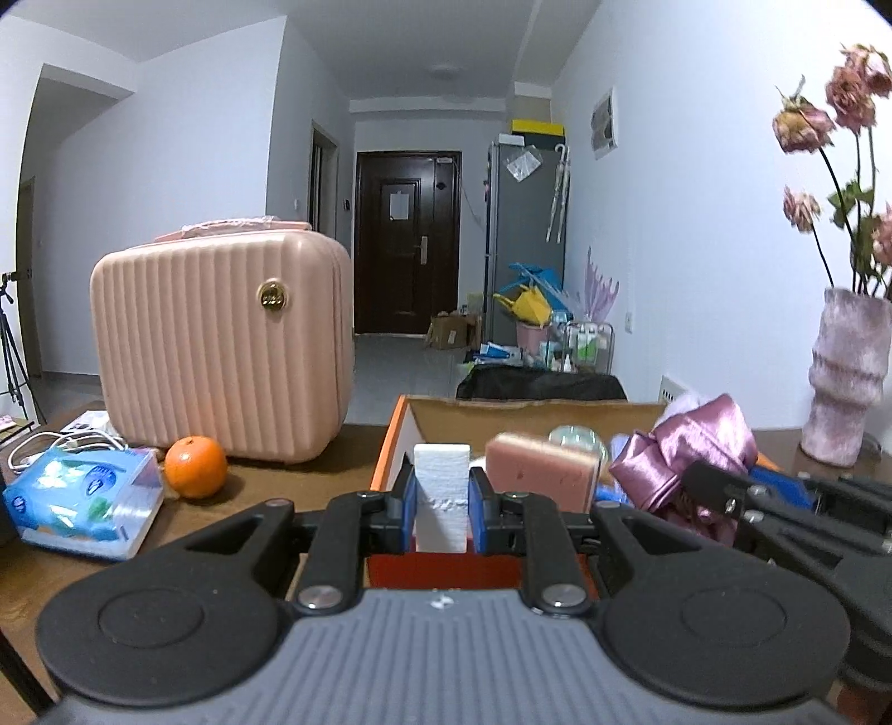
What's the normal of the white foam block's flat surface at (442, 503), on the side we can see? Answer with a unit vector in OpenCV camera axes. (-0.05, -0.20, -0.98)
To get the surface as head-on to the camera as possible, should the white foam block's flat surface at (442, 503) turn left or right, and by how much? Turn it right by 3°
